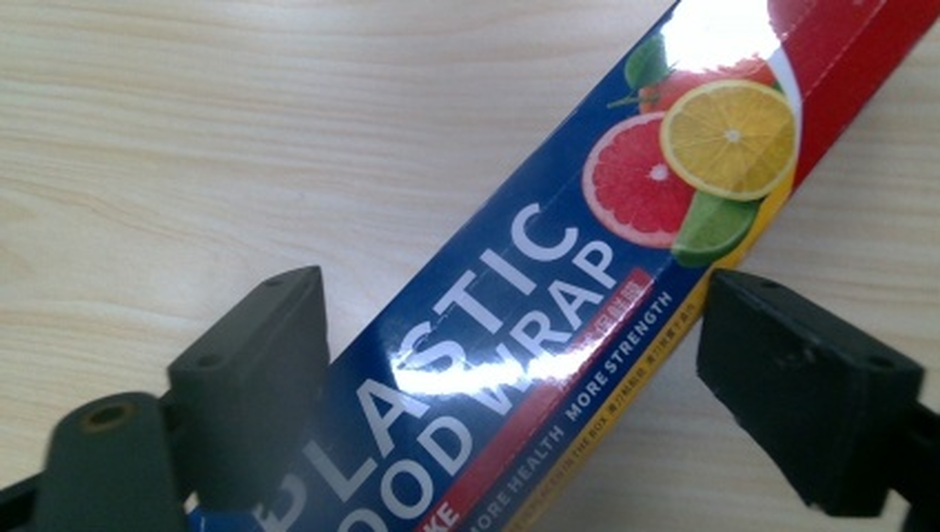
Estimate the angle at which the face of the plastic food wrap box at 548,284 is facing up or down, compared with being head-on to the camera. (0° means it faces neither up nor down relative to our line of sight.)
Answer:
up by 16 deg
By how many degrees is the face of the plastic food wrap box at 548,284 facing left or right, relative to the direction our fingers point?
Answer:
left by 13 deg
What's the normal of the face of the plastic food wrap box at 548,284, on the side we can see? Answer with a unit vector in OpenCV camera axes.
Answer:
(-0.17, -0.30, -0.94)
